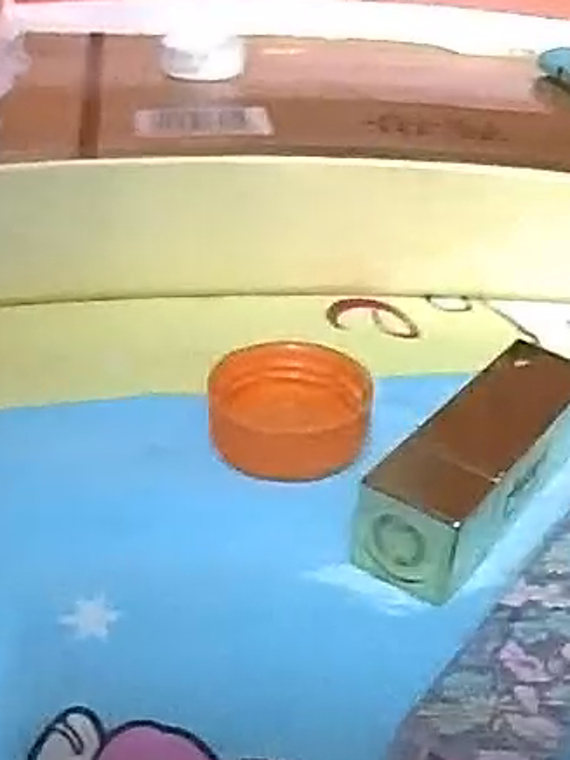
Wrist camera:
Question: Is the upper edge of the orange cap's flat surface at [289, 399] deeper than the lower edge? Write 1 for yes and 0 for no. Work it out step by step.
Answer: Normal (right, down, forward): x=0.07, y=-0.70, z=-0.71
Result: 1

